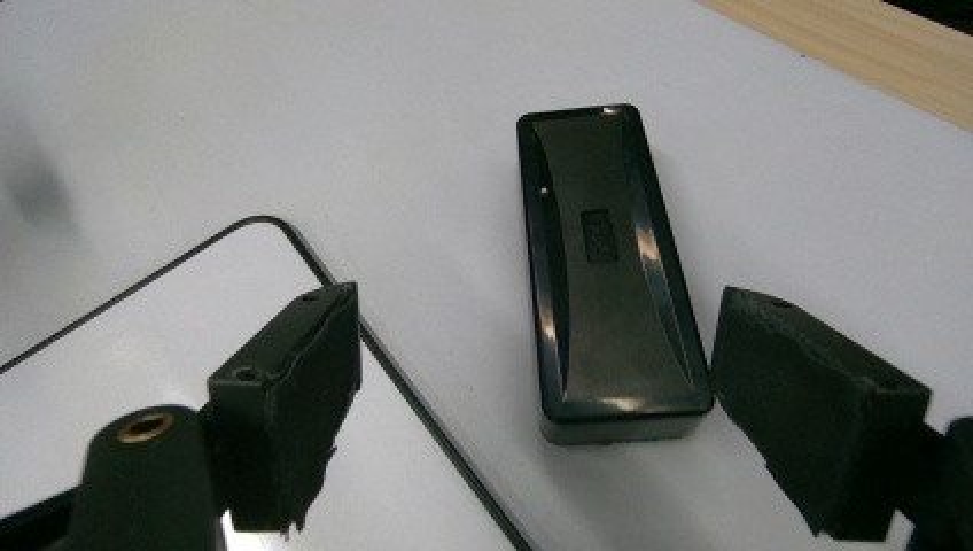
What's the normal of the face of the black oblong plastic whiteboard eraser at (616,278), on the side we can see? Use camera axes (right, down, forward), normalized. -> x=-0.10, y=-0.47, z=-0.88
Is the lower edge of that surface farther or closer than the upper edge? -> closer
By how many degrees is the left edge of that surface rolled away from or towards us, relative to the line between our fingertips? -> 6 deg away from us
